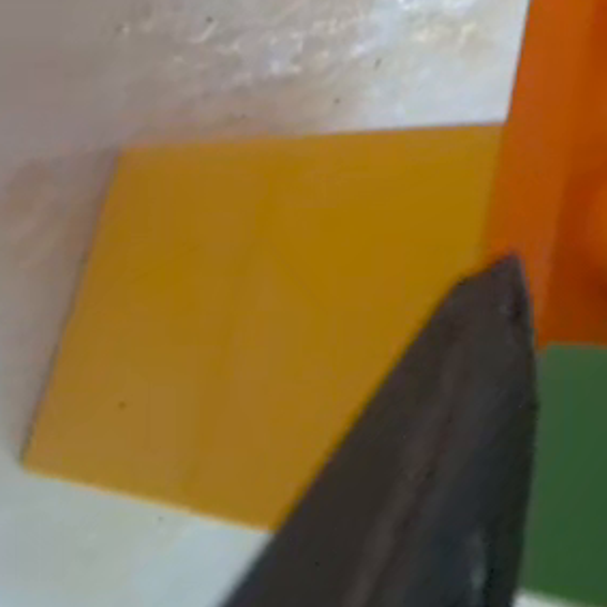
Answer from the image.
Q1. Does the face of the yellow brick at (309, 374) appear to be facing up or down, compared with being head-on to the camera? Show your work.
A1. Normal (right, down, forward): [-0.85, -0.13, -0.51]
Result: up

